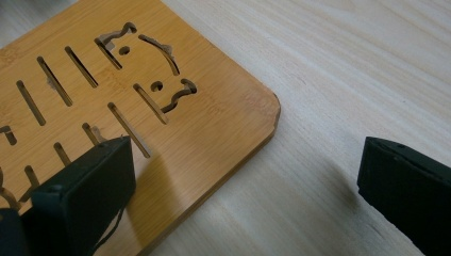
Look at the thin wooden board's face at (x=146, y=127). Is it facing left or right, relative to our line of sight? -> left
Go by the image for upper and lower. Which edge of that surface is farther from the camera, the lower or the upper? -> the upper edge
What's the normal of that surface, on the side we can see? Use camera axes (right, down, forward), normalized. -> x=-0.08, y=-0.36, z=-0.93
